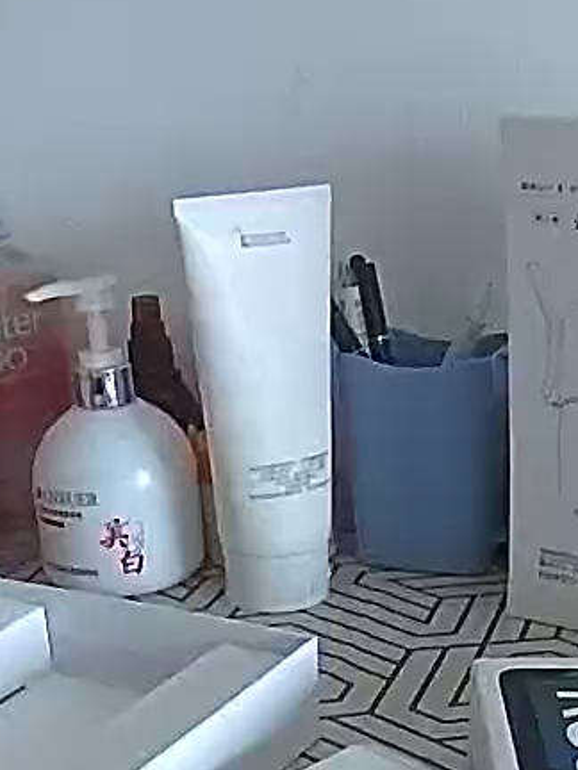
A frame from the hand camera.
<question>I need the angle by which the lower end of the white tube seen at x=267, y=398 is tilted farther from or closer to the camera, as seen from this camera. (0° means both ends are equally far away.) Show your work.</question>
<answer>Ends: lower x=280, y=609; upper x=251, y=189
Axis, upper to lower (right, down, forward): (0.05, 0.99, 0.16)
Result: farther by 10 deg</answer>
